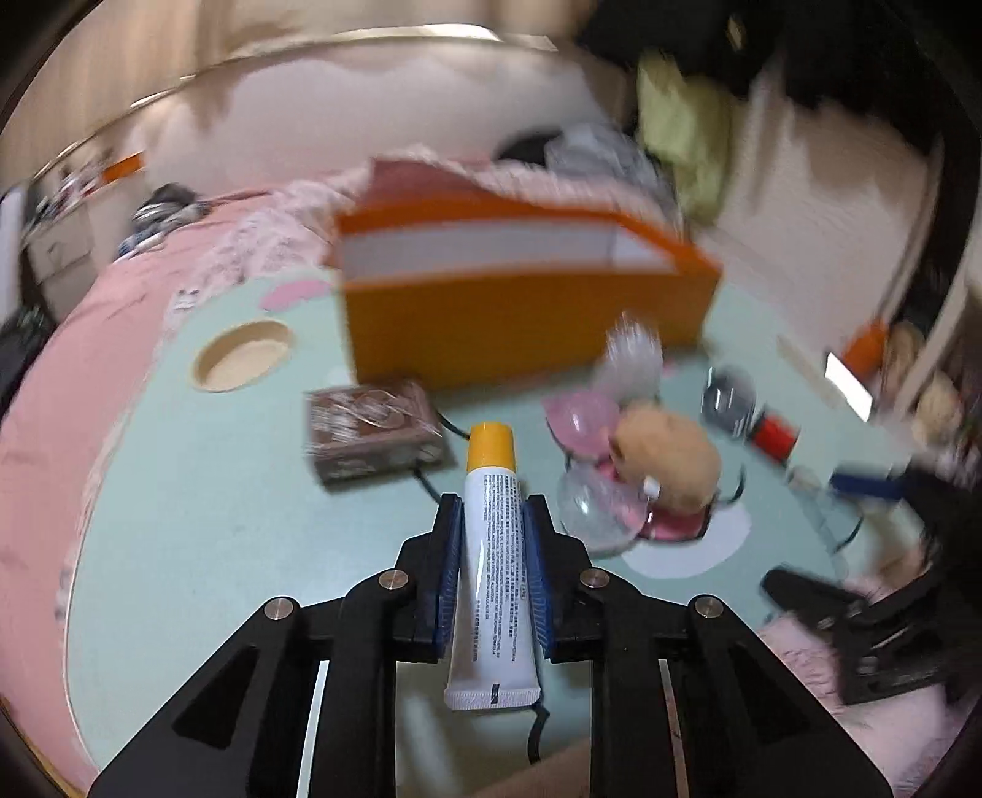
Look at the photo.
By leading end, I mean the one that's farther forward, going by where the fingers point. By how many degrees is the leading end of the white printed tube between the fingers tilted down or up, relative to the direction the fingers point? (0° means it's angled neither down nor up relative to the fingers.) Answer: 30 deg up
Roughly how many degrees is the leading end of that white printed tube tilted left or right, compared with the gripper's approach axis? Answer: 0 deg
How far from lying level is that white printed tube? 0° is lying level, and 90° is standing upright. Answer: 0 deg
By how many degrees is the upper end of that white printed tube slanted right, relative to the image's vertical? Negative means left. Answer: -1
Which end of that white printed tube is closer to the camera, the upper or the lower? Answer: The lower end
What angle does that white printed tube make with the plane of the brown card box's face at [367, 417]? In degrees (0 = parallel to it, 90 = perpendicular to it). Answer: 1 deg
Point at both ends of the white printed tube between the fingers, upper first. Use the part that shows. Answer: [491, 422] and [497, 711]
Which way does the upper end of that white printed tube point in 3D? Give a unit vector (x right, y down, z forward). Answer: (-0.02, -0.68, 0.73)
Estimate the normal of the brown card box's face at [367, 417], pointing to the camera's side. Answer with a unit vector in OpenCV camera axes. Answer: (0.11, -0.72, -0.69)
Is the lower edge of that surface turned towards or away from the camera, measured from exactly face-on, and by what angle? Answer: 44 deg towards the camera
